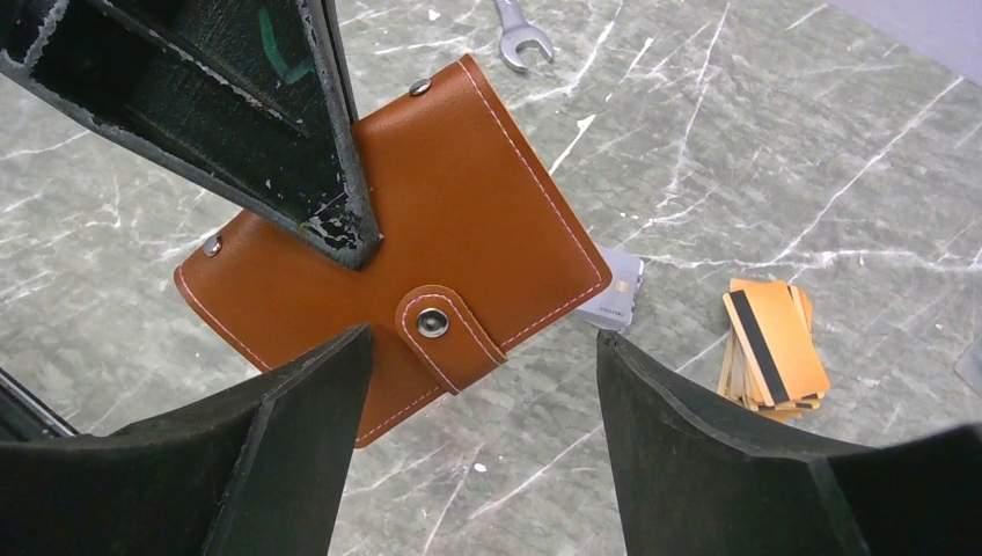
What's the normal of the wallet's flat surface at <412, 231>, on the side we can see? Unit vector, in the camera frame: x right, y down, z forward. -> x=0.10, y=0.32, z=-0.94
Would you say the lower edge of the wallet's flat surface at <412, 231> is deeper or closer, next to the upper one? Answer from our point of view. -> deeper
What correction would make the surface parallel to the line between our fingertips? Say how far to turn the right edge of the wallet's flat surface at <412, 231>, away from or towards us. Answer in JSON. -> {"turn": "towards", "degrees": 7}
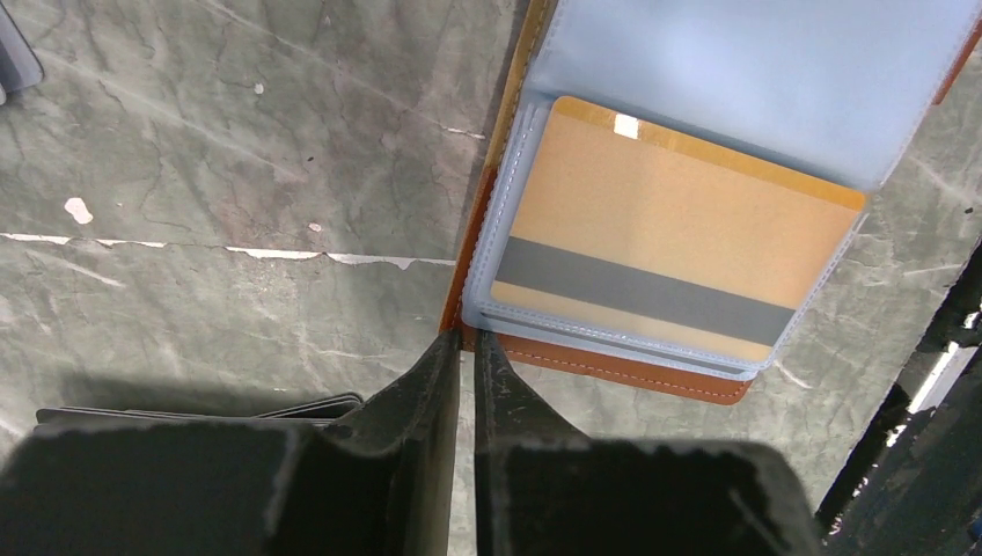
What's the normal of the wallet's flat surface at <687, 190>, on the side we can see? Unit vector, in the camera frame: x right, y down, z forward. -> x=0.04, y=0.43, z=-0.90
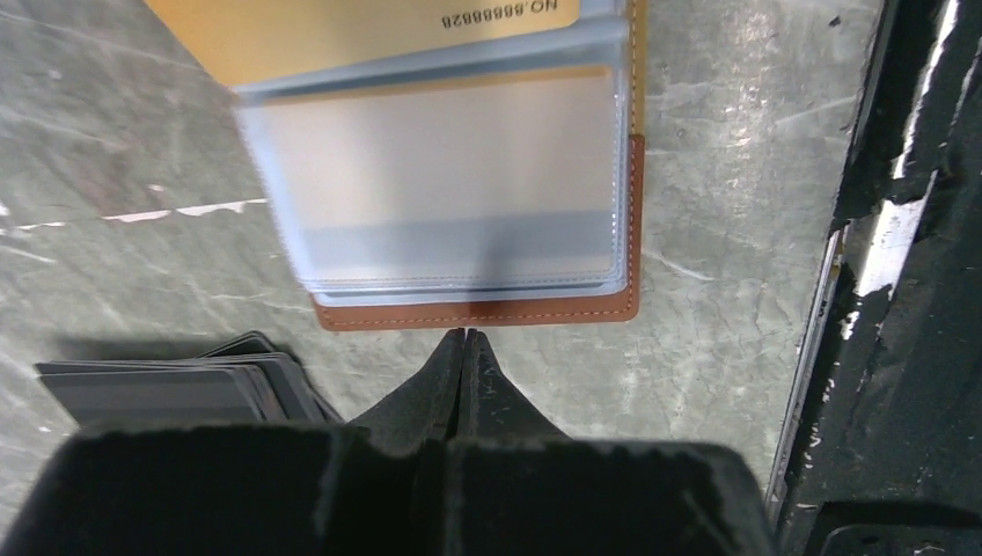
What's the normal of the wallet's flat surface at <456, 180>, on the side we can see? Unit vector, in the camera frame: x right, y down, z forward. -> x=-0.10, y=0.51, z=-0.85
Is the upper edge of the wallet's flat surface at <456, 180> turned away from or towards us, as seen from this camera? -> towards
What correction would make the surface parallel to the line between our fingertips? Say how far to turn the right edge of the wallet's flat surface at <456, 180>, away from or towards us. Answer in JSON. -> {"turn": "away", "degrees": 6}
